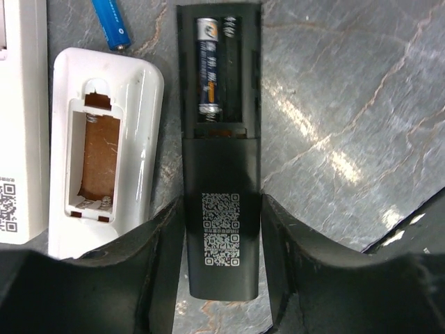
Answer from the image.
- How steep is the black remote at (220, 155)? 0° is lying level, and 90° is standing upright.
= 5 degrees.
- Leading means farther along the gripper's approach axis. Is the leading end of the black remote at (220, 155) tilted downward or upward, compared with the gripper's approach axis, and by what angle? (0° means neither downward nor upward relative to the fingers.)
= 48 degrees up.
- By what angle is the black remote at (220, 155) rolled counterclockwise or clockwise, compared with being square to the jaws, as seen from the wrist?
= 0 degrees.
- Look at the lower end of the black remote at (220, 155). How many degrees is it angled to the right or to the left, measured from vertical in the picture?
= 0 degrees.
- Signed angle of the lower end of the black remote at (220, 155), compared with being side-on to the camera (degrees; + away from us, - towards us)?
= 7
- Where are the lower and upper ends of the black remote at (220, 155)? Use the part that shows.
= (221, 301) and (219, 2)
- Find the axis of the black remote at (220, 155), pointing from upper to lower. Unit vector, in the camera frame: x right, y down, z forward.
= [0.01, 0.99, 0.13]
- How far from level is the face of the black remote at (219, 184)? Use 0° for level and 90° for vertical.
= 6 degrees.
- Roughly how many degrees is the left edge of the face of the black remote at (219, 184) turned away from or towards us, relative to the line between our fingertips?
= 3 degrees away.
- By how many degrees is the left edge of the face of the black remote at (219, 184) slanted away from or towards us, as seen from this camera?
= 4 degrees away.
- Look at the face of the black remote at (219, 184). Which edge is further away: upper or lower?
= Lower.
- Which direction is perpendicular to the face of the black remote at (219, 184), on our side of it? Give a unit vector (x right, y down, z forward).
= [-0.06, 0.13, -0.99]
